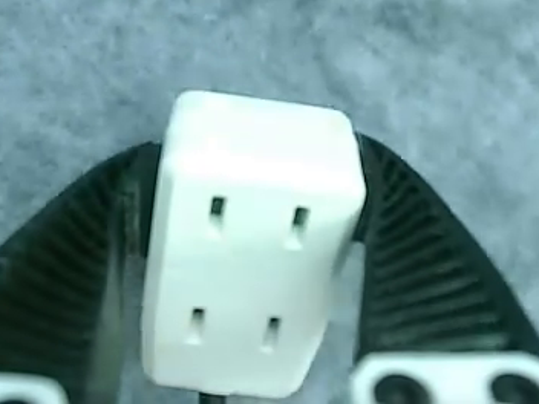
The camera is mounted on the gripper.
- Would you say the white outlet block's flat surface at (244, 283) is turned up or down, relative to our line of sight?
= down
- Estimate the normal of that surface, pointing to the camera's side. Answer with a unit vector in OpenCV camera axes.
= (0.00, 0.58, -0.82)
